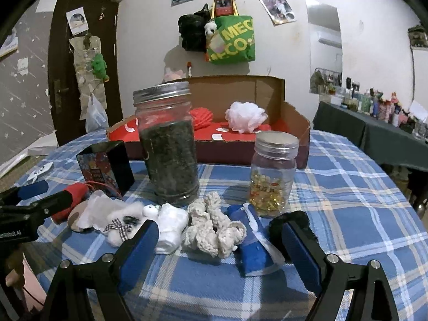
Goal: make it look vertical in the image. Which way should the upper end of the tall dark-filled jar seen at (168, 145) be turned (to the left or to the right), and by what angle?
Turn it right by 8 degrees.

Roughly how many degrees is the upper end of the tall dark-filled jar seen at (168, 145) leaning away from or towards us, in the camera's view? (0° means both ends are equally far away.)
Towards by 21 degrees.

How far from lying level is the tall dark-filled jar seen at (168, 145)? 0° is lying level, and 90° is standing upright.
87 degrees.

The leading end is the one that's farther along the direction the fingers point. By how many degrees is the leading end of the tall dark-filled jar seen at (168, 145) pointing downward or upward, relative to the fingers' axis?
Down by 75 degrees.

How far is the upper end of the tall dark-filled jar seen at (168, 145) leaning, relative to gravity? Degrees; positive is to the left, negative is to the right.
-2

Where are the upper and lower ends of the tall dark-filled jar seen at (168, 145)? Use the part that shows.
(162, 83) and (178, 206)

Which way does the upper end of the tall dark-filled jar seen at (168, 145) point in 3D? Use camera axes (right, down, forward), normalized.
(-0.03, -0.91, -0.42)

